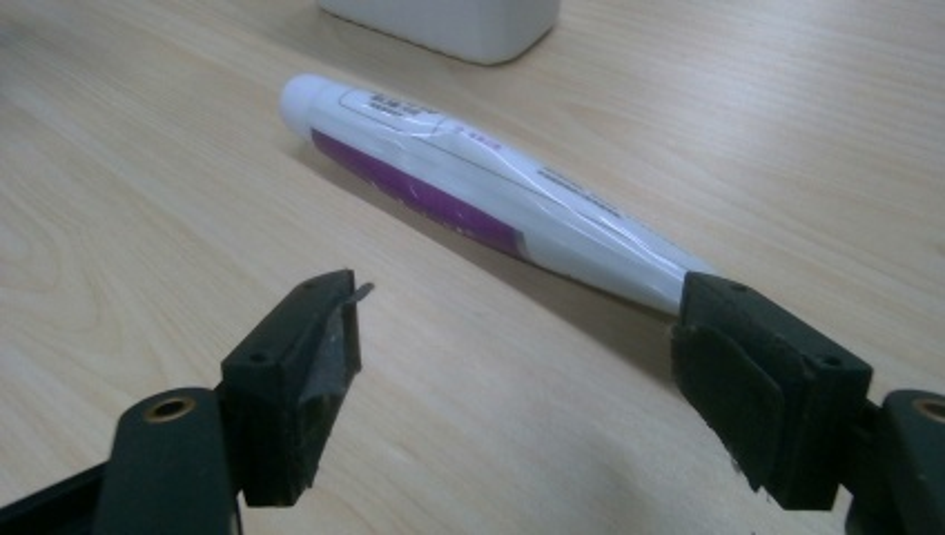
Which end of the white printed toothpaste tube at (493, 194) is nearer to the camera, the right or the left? The right end.
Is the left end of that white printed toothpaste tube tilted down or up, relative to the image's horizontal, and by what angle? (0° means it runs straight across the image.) Up by 26°.
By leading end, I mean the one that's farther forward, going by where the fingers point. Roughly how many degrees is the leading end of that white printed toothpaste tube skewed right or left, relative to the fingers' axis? Left by 56°.
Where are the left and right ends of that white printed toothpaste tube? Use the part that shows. (282, 93) and (699, 293)
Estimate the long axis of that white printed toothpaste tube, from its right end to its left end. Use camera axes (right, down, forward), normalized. x=-0.79, y=-0.45, z=0.41
